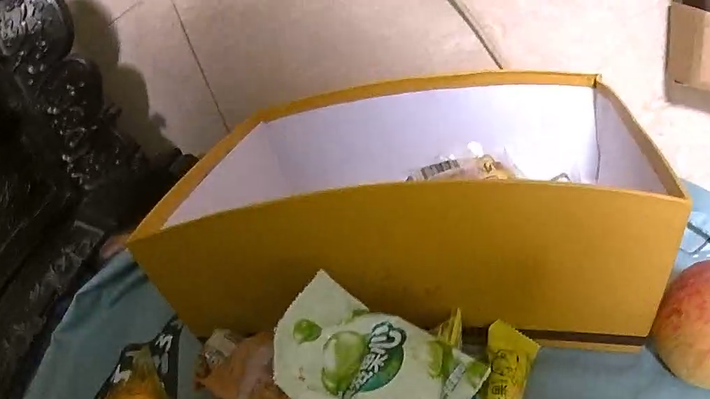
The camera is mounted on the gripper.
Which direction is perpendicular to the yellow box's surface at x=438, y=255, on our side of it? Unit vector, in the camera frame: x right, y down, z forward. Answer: (-0.24, 0.55, -0.80)
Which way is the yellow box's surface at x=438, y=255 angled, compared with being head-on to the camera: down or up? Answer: Down.
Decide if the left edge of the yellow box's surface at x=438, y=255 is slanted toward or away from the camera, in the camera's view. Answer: Away.
